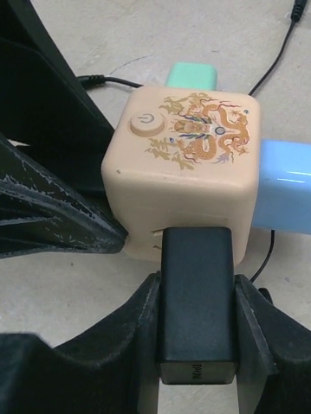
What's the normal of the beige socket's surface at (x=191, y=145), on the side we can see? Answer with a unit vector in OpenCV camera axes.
(-0.07, -0.58, -0.81)

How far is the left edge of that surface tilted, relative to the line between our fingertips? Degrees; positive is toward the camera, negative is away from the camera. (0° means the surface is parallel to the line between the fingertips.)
2

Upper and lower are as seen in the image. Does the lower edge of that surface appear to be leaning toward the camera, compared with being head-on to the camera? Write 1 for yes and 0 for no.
1

